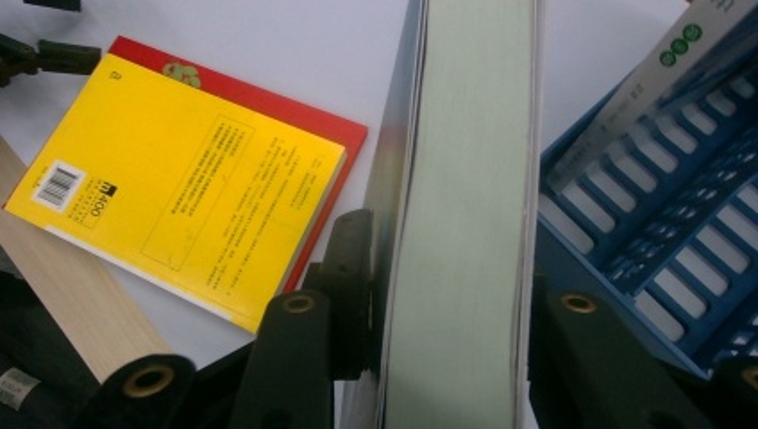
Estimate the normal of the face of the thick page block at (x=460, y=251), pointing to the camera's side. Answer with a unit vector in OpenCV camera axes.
(-0.10, -0.16, -0.98)
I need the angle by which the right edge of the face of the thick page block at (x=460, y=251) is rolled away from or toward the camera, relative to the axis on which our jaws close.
6 degrees toward.
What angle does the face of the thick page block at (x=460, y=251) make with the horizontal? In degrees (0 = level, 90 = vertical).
6 degrees.
